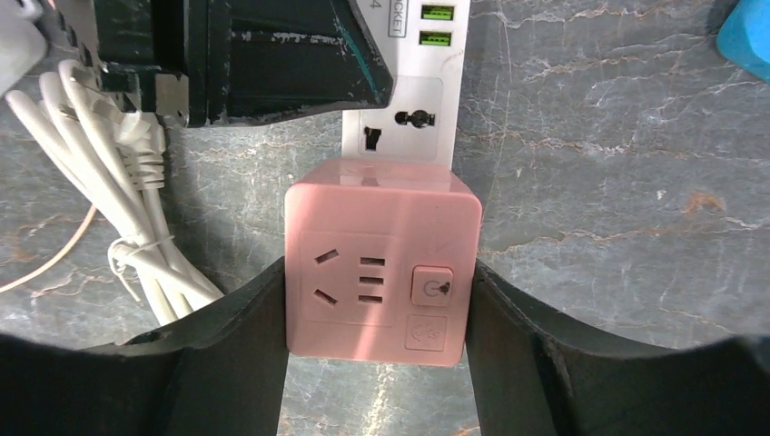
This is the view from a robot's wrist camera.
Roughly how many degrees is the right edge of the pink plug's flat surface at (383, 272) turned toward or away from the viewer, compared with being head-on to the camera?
1 degree toward.

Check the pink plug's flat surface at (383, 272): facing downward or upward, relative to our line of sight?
Down.

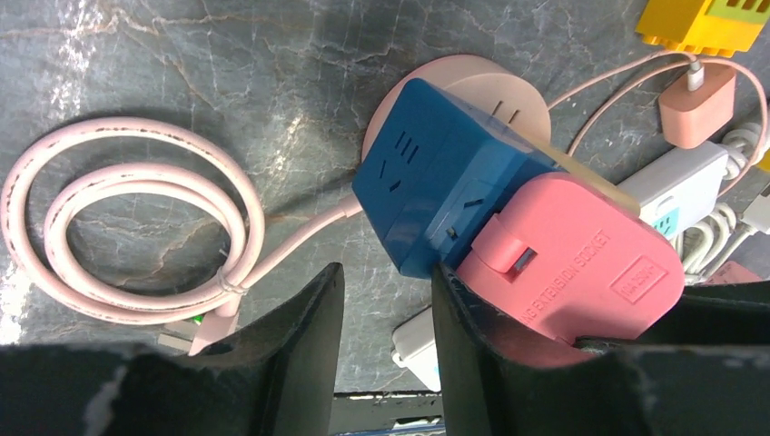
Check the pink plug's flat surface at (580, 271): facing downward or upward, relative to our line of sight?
Down.

